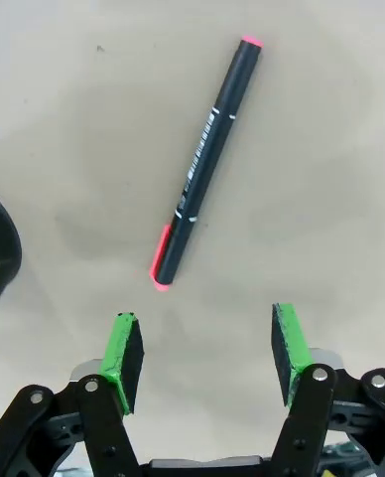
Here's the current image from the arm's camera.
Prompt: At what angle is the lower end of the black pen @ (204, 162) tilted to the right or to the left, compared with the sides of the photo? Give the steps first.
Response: Ends: lower (158, 288); upper (253, 38)
Result: 21 degrees to the left

